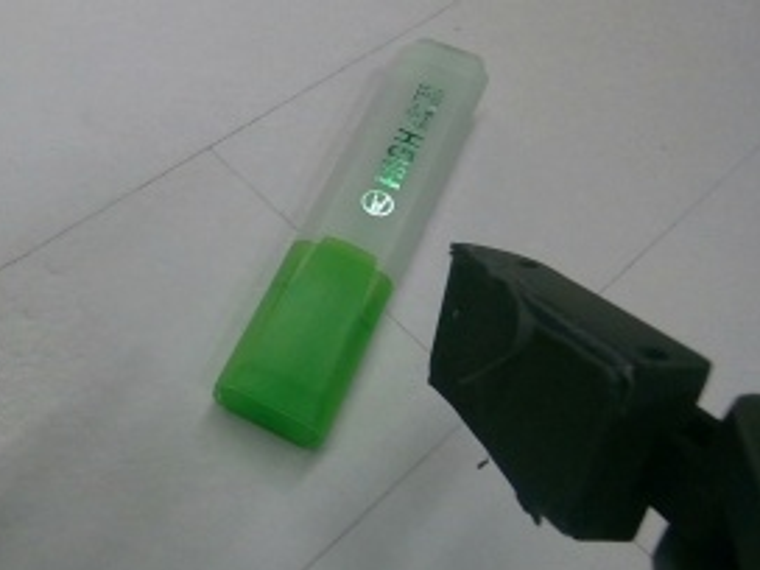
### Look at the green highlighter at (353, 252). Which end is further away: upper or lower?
The upper end

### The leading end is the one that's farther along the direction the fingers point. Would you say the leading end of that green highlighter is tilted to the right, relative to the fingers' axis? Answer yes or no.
Yes

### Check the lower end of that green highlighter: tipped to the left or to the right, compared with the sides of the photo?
To the left

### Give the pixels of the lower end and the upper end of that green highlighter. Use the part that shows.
(263, 426) and (458, 49)

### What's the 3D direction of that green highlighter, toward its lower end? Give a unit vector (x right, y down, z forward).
x=-0.32, y=0.71, z=-0.63

